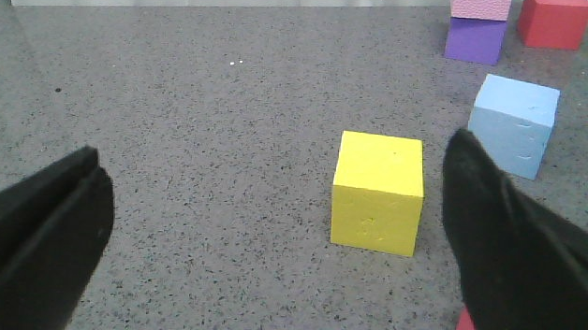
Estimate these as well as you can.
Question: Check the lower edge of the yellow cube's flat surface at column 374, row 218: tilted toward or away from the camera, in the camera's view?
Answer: away

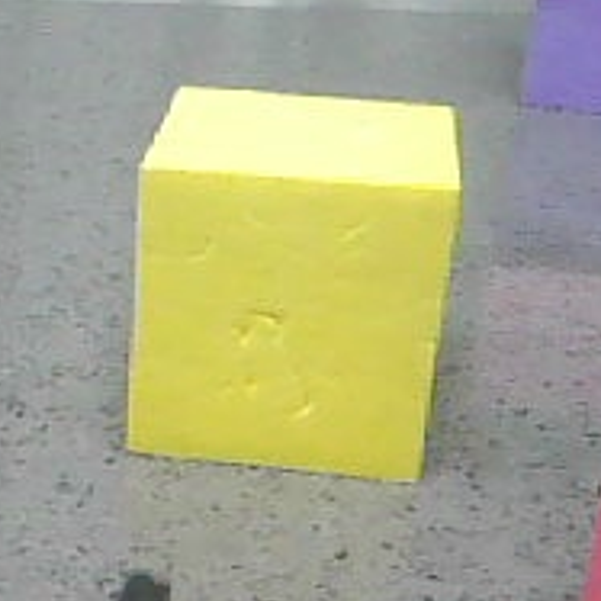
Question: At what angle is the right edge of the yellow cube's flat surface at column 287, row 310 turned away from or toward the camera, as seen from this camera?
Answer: 4° toward

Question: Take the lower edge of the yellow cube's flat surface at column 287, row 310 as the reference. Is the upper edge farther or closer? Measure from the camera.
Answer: closer

